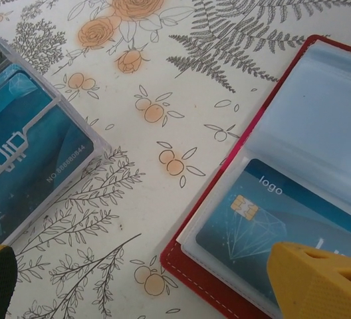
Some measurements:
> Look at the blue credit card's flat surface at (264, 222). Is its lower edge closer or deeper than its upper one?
closer
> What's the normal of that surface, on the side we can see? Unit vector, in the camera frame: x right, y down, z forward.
[-0.02, -0.36, -0.93]
